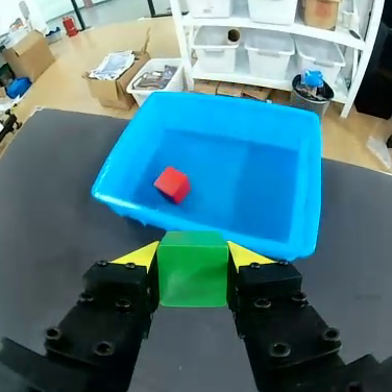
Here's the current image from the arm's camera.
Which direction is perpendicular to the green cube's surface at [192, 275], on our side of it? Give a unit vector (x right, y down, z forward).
(0.02, -0.01, -1.00)
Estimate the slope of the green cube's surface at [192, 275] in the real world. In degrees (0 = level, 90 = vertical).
26 deg.
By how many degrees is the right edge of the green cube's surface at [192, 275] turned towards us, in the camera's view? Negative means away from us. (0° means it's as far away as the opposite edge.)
0
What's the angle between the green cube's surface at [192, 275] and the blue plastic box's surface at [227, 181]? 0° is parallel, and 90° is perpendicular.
26 deg.
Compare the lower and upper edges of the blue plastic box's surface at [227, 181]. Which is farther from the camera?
The upper edge.
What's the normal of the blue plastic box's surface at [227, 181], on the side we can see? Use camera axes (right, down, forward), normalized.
(-0.16, -0.40, -0.90)
